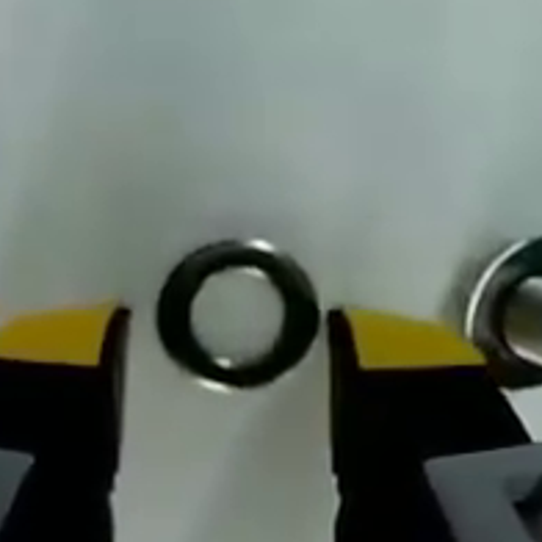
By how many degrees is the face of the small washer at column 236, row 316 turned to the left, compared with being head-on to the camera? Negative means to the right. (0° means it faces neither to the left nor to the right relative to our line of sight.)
-1
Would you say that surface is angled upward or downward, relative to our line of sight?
Downward.
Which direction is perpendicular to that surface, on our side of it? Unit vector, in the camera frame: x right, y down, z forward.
(0.08, 0.11, -0.99)
